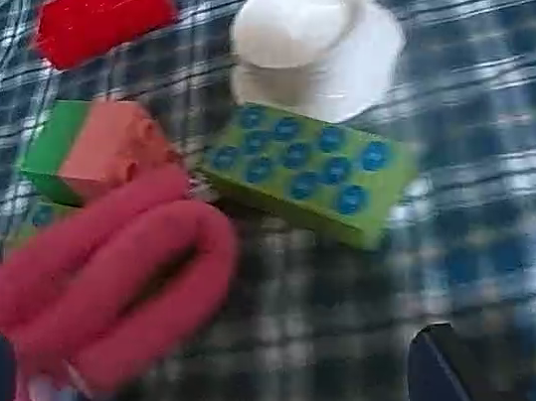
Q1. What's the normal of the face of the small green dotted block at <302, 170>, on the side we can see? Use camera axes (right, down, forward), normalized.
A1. (-0.34, -0.50, -0.79)

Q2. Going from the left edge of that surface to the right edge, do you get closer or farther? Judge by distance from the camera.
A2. Closer

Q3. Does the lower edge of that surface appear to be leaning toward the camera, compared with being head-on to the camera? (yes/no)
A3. Yes

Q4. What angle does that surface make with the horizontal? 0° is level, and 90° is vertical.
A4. 1°

